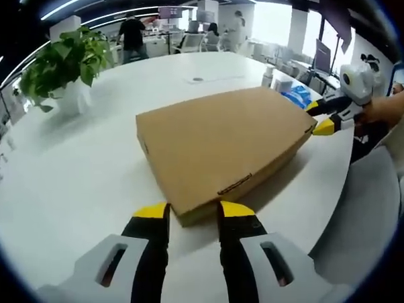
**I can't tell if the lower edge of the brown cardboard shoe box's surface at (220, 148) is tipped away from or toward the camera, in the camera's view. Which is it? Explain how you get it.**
Normal (right, down, forward): x=0.05, y=-0.64, z=-0.76
Result: Toward.

